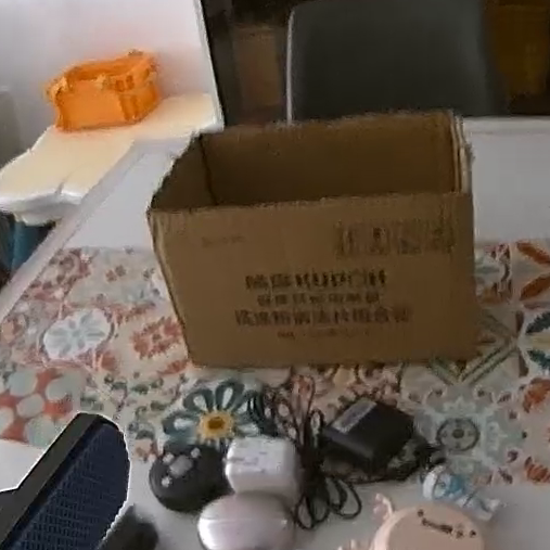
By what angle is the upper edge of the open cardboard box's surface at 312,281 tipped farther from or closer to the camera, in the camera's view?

Closer by 38°.

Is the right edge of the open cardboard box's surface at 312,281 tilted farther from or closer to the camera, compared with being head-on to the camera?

Closer.

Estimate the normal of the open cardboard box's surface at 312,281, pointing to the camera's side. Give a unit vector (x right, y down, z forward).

[-0.19, 0.60, -0.78]

